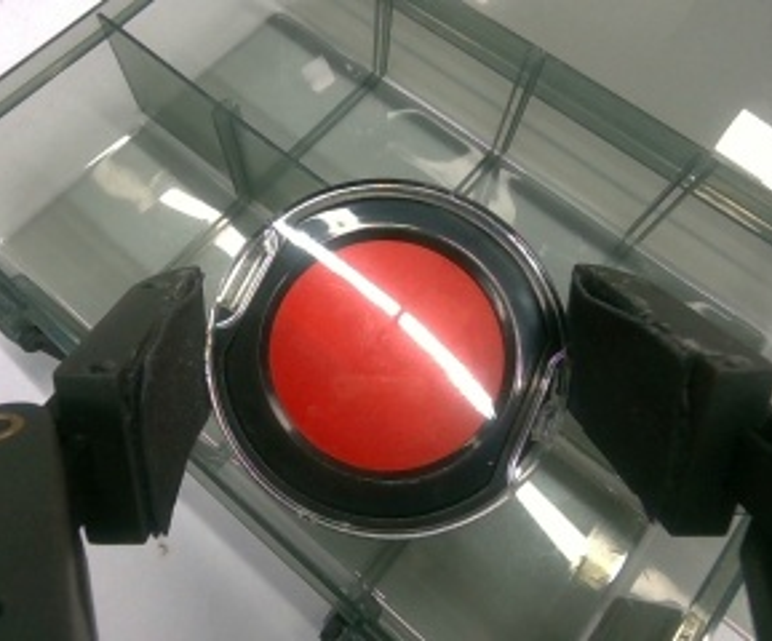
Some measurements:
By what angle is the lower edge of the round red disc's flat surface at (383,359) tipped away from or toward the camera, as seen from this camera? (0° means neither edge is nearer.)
9 deg toward the camera
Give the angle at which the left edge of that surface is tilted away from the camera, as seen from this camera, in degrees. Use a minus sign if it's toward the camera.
0
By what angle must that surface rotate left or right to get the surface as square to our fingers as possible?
Turn it 5 deg right
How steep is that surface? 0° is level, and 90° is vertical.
9 deg
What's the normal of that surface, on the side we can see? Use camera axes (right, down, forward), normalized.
(0.00, -0.22, -0.97)
